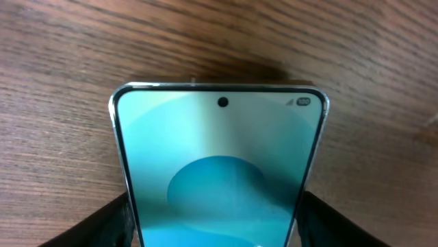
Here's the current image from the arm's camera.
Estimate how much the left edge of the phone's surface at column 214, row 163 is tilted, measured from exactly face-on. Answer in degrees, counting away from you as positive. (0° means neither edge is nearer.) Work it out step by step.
Normal (right, down, forward): (0.06, 0.44, -0.90)
Result: -3
